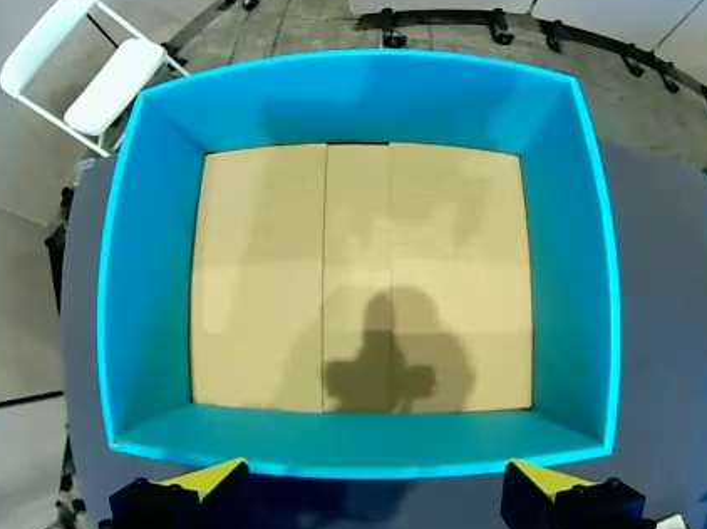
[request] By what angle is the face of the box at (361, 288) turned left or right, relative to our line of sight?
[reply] left by 2 degrees
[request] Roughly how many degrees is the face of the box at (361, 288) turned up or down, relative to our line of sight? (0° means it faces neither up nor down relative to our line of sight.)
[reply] up by 7 degrees
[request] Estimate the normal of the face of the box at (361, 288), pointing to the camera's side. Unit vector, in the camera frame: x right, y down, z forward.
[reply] [-0.06, -0.18, -0.98]
